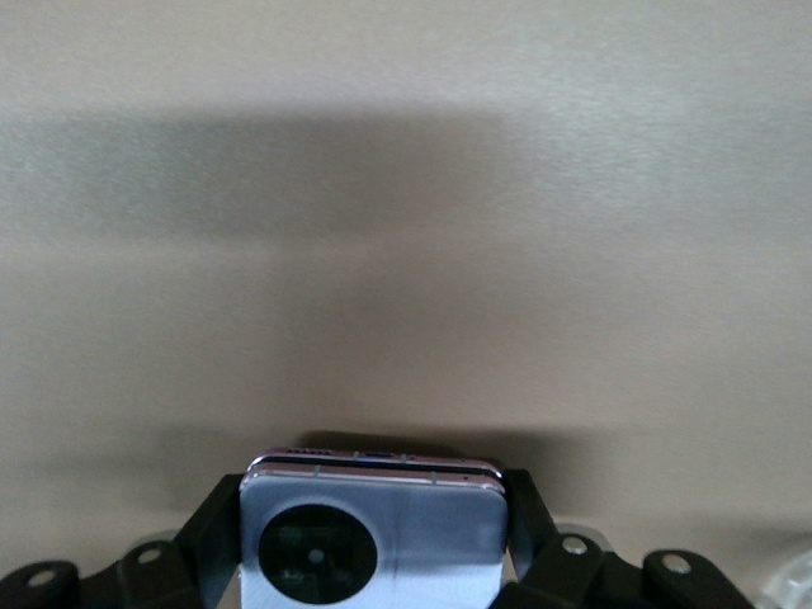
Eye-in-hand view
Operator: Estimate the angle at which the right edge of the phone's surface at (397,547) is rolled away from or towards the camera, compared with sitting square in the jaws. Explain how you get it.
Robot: Normal (right, down, forward): (0.05, 0.16, -0.99)
Line between the fingertips: (1.00, -0.01, 0.00)
Result: away by 3 degrees
